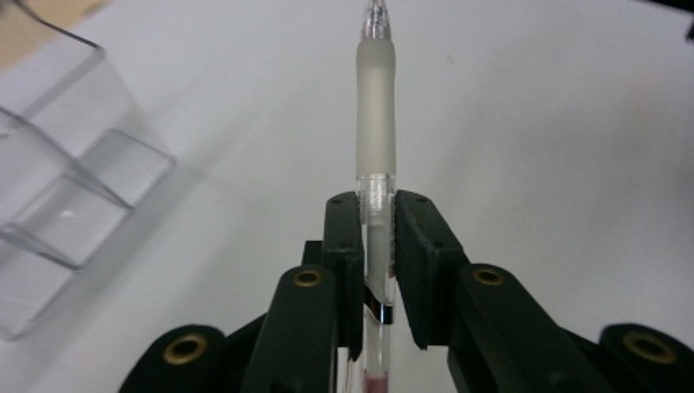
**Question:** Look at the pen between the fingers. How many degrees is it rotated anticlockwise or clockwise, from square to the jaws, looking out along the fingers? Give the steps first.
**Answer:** Ends: upper (375, 0); lower (378, 392)
Axis, lower to upper (right, down, forward): [0.00, -1.00, 0.05]
Fingers: [0.00, -0.32, 0.95]
Result: Anticlockwise by 1°.

